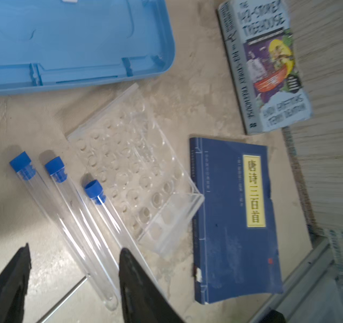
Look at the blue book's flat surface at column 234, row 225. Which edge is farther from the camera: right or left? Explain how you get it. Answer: Normal (right, down, forward): x=0.68, y=-0.09, z=-0.72
Result: Right
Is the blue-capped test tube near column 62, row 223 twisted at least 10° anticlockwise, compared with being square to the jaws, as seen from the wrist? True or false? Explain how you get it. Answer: Ends: upper column 17, row 156; lower column 118, row 305
Axis, lower to upper (right, down, forward): x=-0.42, y=-0.81, z=-0.40
Fingers: x=-0.43, y=-0.47, z=0.77
Result: True
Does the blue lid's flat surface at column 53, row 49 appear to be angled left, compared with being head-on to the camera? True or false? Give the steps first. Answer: Normal (right, down, forward): x=0.75, y=-0.07, z=-0.66
Result: False
